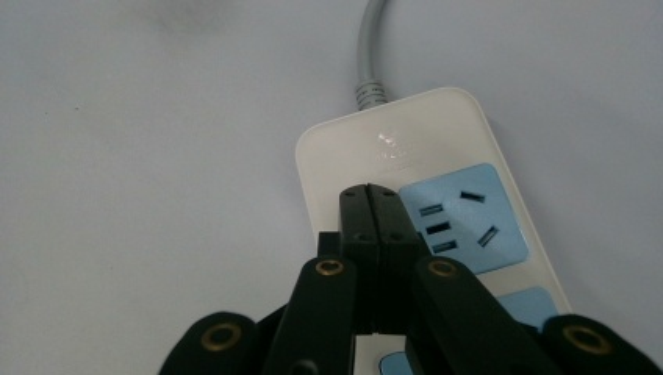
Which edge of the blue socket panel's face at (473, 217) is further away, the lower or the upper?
upper
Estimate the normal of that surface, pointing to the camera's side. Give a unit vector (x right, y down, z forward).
(-0.13, -0.28, -0.95)
